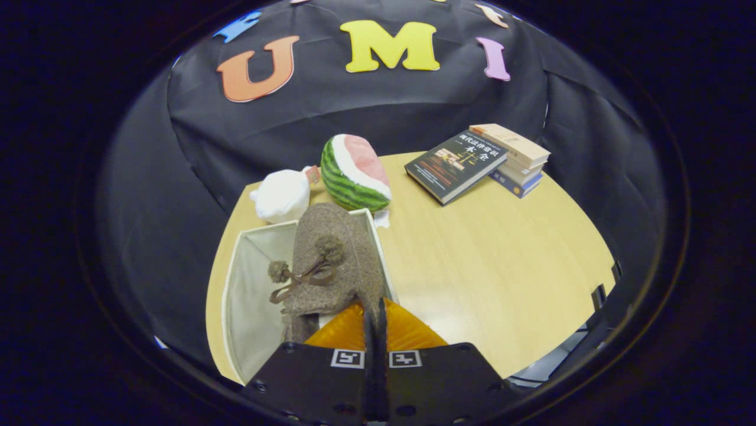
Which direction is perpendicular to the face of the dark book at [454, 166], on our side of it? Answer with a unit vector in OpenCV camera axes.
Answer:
x=-0.38, y=-0.47, z=-0.80
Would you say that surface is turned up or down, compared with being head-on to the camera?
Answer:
Up.
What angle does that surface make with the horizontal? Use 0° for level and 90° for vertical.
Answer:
23°.
